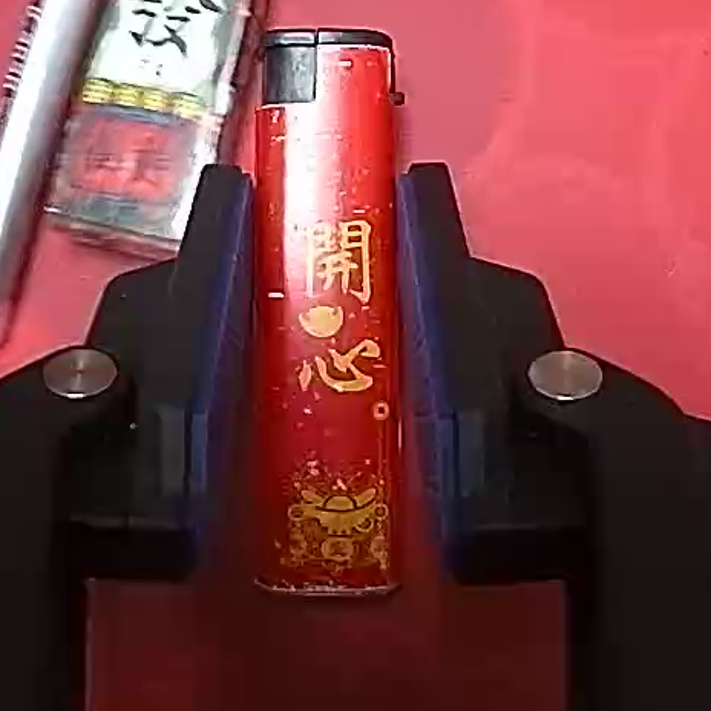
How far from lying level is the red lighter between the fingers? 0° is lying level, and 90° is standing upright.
4 degrees
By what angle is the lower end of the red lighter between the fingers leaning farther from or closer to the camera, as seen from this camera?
closer by 2 degrees
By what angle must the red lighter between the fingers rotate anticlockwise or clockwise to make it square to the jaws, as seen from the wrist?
turn it clockwise by 2 degrees
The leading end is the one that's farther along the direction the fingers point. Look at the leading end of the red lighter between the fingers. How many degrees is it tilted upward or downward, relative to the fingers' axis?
up by 51 degrees
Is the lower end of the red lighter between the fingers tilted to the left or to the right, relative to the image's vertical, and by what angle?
right by 1 degree
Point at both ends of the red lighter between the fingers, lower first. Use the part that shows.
(x=333, y=595) and (x=321, y=29)
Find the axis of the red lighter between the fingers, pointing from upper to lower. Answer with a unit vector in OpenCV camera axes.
x=0.03, y=1.00, z=0.01
